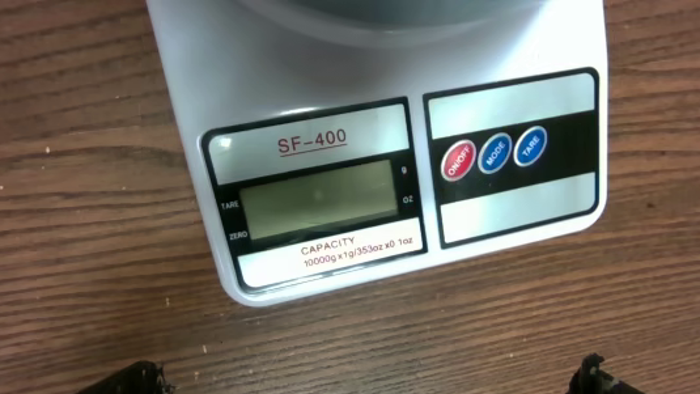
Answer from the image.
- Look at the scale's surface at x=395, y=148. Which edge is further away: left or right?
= right
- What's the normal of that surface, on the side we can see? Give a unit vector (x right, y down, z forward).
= (0.16, 0.16, -0.98)
